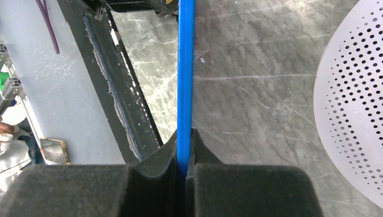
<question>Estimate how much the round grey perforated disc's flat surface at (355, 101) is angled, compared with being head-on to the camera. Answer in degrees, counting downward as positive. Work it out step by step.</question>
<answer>Normal (right, down, forward): [-0.53, 0.23, -0.82]
Result: 12</answer>
